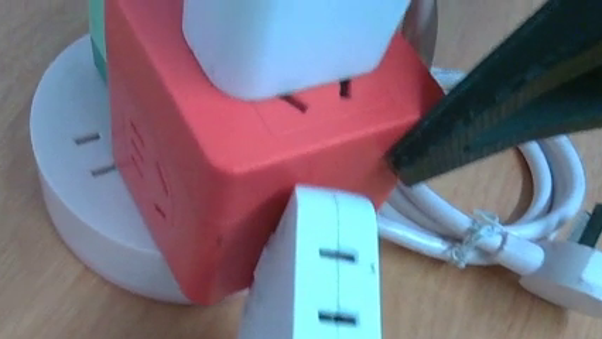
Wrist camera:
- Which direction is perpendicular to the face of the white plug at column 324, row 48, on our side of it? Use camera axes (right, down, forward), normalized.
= (0.48, 0.75, -0.46)
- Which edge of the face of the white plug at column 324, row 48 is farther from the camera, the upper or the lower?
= lower
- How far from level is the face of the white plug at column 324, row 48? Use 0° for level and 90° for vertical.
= 90 degrees
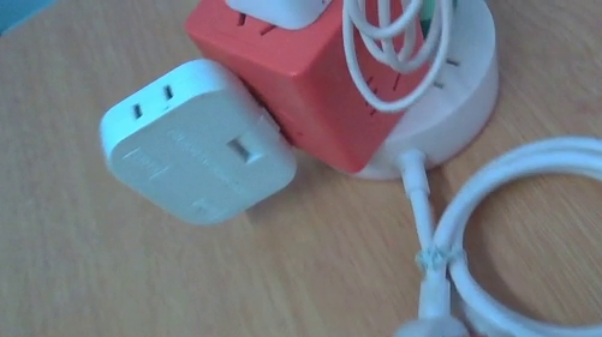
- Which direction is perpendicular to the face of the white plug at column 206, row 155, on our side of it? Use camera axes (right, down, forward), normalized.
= (0.30, 0.71, -0.64)
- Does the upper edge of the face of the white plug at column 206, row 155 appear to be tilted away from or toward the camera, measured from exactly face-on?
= toward
